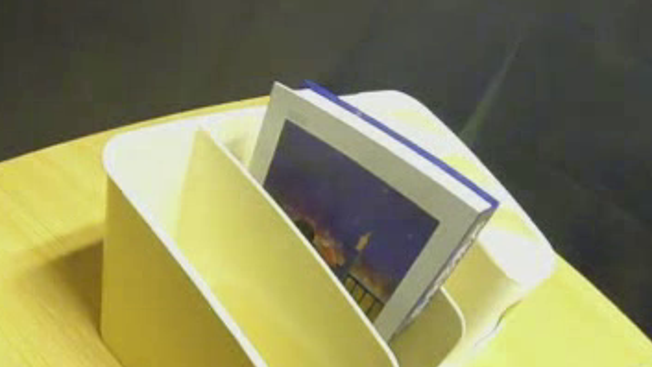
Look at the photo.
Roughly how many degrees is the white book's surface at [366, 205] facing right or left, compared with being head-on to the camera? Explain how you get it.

Normal (right, down, forward): (-0.60, 0.18, -0.78)
Result: Left by 34 degrees.

